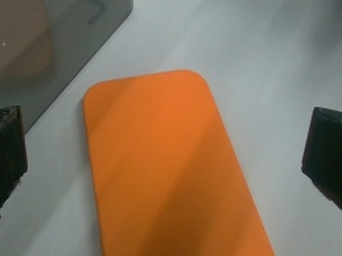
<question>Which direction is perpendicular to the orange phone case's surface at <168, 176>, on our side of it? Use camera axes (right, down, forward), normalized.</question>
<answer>x=0.13, y=-0.41, z=-0.90</answer>
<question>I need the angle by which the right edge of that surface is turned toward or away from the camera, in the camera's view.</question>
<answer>8 deg away from the camera</answer>
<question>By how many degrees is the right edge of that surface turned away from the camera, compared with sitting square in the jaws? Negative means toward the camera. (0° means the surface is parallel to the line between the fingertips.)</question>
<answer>2</answer>
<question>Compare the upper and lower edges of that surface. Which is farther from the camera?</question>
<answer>The upper edge</answer>
